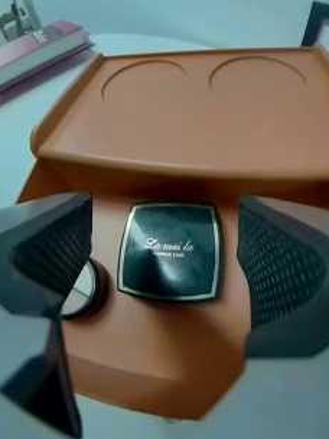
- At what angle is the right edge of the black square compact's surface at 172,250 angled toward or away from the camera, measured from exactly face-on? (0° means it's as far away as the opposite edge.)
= 7° toward the camera
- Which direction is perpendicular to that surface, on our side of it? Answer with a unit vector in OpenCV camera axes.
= x=-0.15, y=-0.25, z=-0.96
